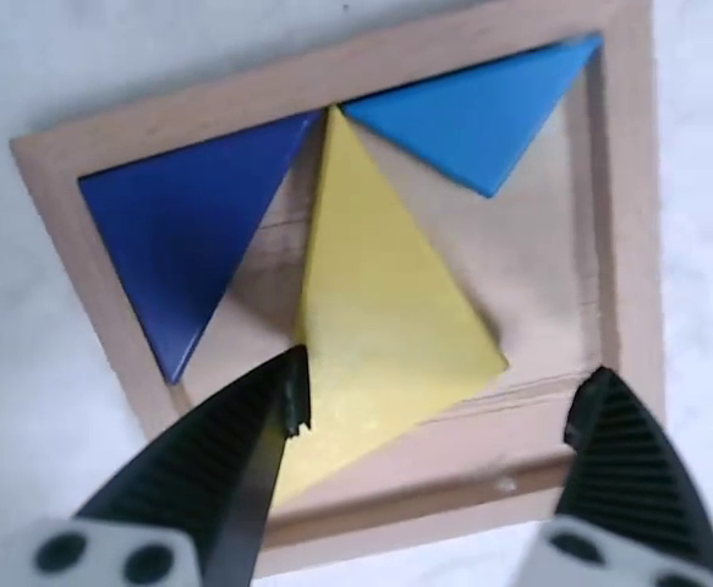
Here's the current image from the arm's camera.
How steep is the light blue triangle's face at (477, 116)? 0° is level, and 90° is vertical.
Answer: 3°
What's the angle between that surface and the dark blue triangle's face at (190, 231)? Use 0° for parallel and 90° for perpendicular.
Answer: 4°
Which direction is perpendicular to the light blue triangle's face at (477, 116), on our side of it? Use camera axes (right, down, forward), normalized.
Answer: (0.02, 0.33, -0.95)
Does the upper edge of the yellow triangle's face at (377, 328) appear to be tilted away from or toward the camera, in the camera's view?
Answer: Toward the camera
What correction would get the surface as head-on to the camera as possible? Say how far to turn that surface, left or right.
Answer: Turn it left by 7°
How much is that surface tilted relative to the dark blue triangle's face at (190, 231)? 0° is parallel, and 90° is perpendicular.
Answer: 1°
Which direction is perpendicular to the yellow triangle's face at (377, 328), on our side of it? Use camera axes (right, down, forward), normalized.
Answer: (0.07, 0.38, -0.92)
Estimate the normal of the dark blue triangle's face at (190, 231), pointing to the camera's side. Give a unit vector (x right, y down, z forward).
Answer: (0.07, 0.36, -0.93)
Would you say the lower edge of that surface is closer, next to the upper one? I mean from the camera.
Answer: No
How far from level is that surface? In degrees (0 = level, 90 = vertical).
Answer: 1°
